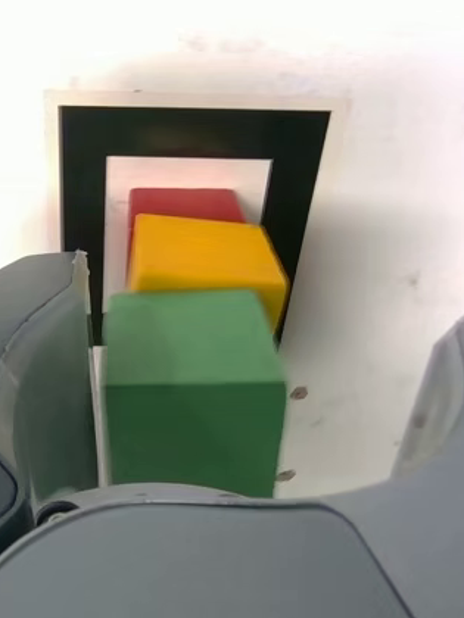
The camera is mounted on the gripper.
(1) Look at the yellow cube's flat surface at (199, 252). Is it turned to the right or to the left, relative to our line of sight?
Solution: To the right
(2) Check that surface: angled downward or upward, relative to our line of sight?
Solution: Upward
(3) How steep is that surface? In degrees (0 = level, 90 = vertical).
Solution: 87 degrees
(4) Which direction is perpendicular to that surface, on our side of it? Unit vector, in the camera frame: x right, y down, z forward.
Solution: x=0.17, y=-0.82, z=-0.54
